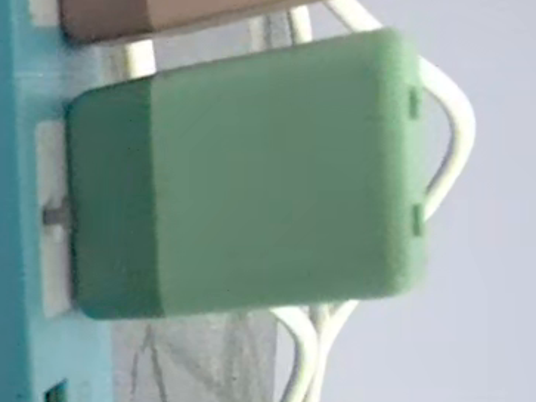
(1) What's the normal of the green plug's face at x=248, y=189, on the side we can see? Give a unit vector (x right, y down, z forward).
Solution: x=-0.16, y=0.05, z=-0.99
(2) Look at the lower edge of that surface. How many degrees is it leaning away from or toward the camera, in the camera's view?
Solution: away by 2°
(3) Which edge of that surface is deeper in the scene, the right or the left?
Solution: left
